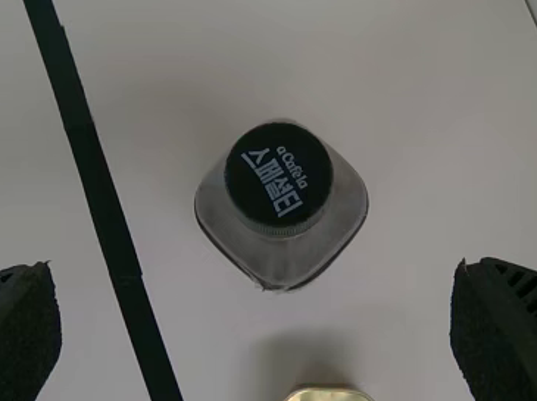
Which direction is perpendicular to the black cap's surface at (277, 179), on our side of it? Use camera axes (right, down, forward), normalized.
x=-0.05, y=-0.20, z=-0.98
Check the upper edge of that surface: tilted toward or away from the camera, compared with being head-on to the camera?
Away
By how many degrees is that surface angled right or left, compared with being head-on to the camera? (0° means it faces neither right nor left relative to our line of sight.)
Left by 2°
